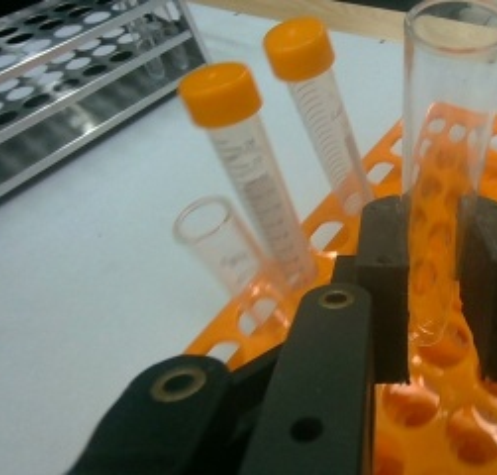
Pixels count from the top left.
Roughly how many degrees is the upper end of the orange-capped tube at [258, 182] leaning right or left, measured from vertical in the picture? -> 24° left
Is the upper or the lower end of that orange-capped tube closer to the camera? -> The upper end
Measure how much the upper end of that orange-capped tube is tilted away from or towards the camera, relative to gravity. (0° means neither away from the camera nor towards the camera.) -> 6° away from the camera
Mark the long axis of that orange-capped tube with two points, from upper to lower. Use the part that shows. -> [206, 65] and [304, 286]
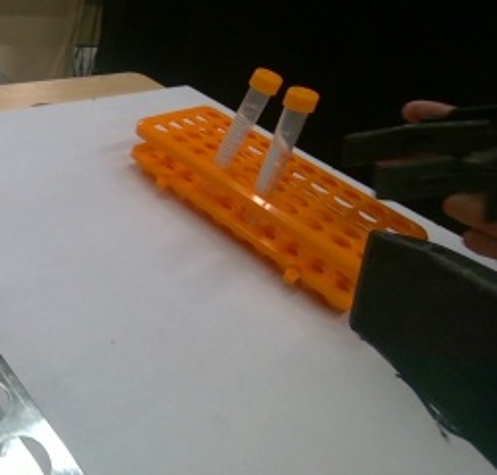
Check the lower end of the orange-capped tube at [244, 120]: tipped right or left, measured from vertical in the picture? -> Left
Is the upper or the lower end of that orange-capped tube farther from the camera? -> The lower end
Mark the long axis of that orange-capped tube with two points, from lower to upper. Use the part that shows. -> [218, 165] and [271, 71]
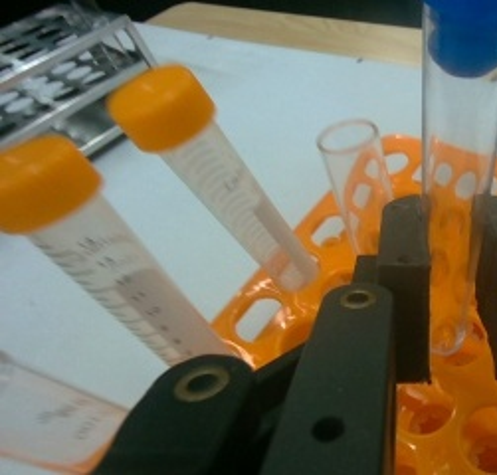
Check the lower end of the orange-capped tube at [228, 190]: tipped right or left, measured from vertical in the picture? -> Right
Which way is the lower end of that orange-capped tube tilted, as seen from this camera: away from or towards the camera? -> Away from the camera
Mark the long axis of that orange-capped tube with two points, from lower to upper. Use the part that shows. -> [305, 284] and [137, 78]
